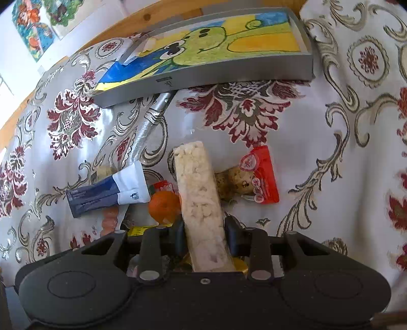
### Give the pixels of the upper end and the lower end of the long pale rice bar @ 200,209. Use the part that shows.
187,143 and 214,275

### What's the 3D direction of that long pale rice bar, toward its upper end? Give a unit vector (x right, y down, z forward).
[-0.19, -0.80, 0.57]

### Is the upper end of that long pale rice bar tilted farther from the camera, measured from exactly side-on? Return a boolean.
True

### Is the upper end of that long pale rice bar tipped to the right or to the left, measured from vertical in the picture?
To the left.

